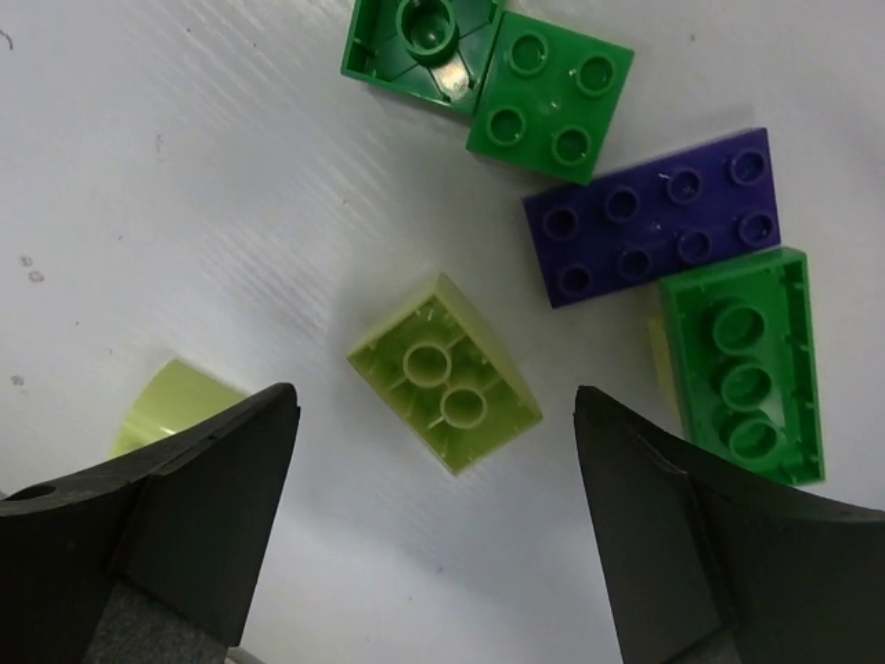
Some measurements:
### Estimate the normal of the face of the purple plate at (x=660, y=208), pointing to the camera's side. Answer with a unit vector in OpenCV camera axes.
x=-0.10, y=0.31, z=-0.95

